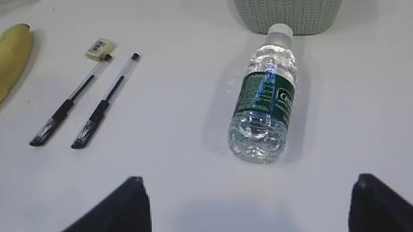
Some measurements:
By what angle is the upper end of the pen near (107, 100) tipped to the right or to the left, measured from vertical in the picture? right by 33°
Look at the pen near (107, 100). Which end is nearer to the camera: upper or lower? lower
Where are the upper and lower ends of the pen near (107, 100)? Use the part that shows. (137, 54) and (75, 149)
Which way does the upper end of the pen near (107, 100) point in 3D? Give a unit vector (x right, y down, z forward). x=0.33, y=-0.78, z=0.53
